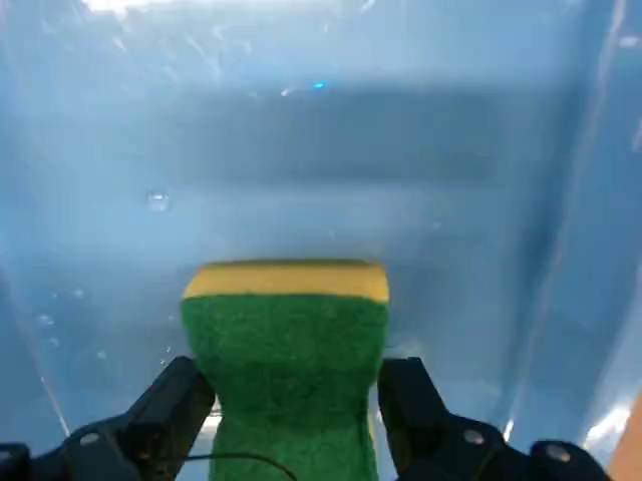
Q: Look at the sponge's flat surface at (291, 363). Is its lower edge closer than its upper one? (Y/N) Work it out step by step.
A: Normal (right, down, forward): [-0.04, 0.33, -0.94]
Result: N
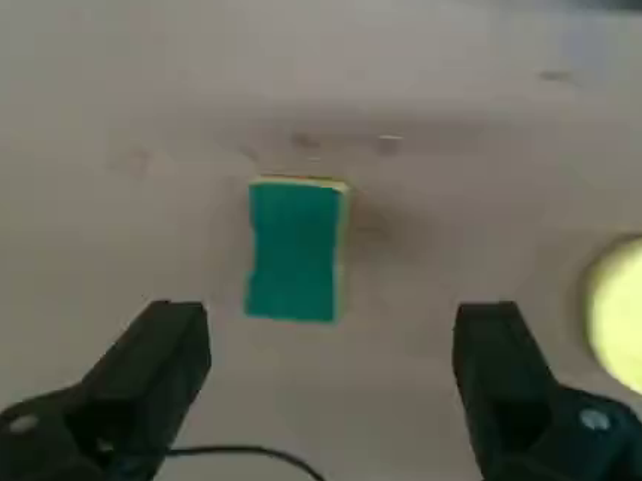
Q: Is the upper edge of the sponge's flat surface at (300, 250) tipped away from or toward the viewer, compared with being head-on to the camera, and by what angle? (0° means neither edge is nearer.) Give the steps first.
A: Normal (right, down, forward): [-0.16, 0.25, -0.95]
Result: 16° toward
